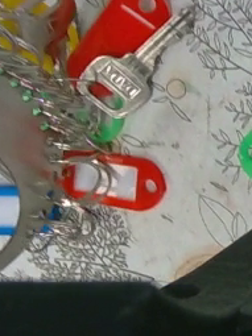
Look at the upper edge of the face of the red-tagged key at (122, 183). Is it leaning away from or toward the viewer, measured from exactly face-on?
toward
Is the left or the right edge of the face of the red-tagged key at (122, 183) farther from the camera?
left
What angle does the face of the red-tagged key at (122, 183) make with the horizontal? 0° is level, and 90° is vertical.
1°
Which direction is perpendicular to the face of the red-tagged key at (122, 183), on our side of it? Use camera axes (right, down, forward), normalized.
x=-0.57, y=0.19, z=-0.80
